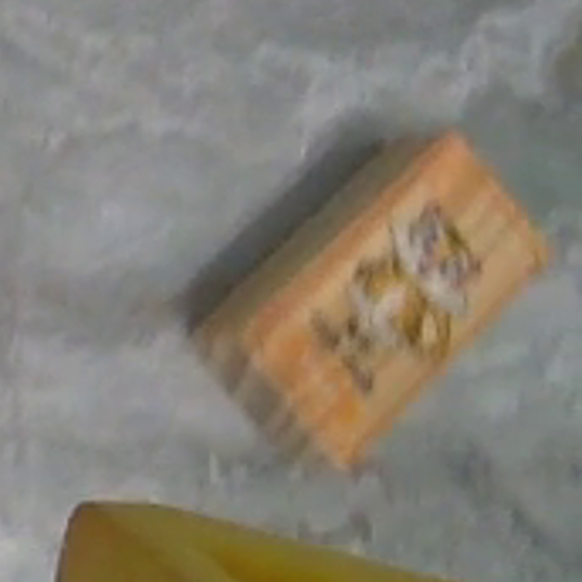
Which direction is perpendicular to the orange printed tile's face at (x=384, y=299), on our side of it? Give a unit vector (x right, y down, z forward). x=0.61, y=-0.06, z=-0.79
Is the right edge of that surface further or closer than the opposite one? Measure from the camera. Further.
